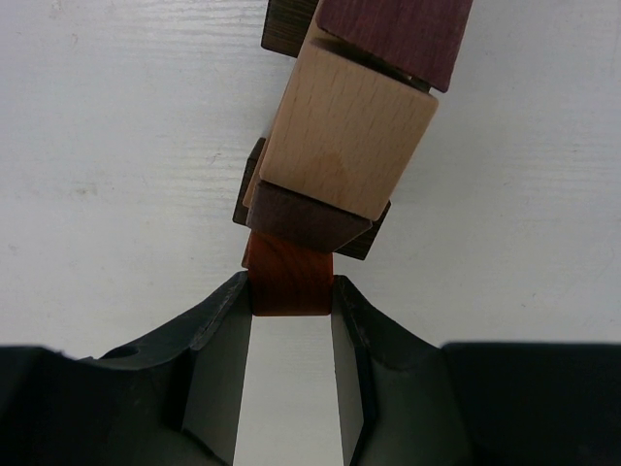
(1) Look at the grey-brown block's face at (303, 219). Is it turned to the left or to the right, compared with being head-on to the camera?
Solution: left
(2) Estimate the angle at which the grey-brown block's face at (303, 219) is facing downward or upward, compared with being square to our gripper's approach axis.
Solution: down by 22°
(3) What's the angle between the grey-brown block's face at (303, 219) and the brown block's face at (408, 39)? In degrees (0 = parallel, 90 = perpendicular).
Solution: 85°
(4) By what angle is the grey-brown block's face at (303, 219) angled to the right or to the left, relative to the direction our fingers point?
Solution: left by 15°
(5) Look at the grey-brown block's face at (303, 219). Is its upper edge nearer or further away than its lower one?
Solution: nearer
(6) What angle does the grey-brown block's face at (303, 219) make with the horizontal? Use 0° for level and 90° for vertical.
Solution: 44°
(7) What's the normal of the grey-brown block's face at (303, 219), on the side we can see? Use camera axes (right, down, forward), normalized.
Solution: [-0.25, 0.92, -0.30]
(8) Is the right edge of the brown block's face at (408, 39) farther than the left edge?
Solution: yes
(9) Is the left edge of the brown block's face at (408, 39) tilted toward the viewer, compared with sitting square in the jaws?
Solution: yes
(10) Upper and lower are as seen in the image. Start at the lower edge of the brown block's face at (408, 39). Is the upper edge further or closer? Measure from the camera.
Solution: further
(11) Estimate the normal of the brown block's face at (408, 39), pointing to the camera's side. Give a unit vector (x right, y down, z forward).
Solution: [0.24, -0.15, -0.96]
